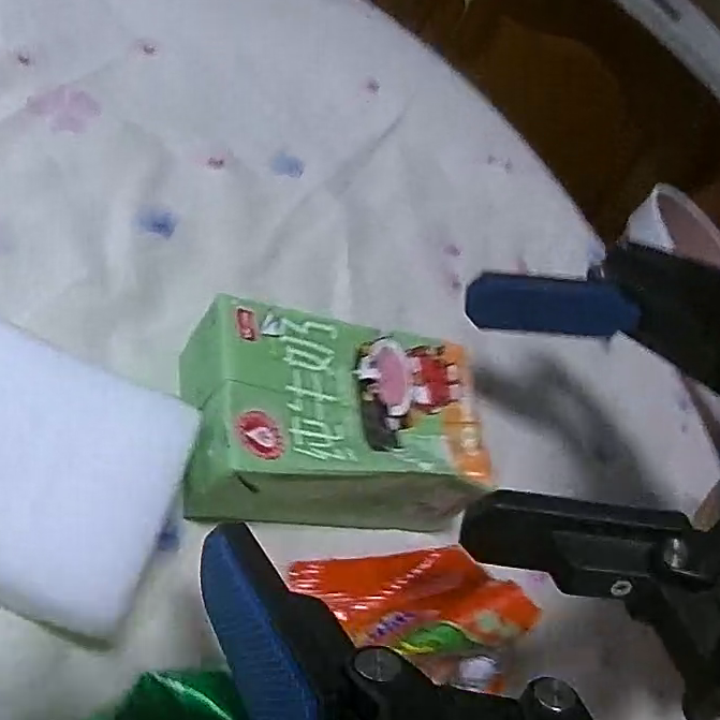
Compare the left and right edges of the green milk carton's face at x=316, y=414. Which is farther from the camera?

Right.

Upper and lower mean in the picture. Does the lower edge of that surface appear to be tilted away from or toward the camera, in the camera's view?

Toward.

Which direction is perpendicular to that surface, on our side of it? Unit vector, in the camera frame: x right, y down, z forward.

x=0.57, y=-0.48, z=-0.67

